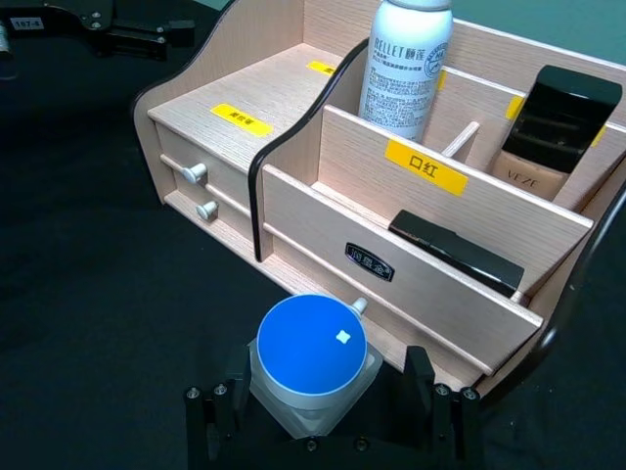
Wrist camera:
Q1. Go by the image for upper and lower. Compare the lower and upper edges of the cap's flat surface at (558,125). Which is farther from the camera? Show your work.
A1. Normal (right, down, forward): (-0.53, 0.59, -0.61)
Result: Lower

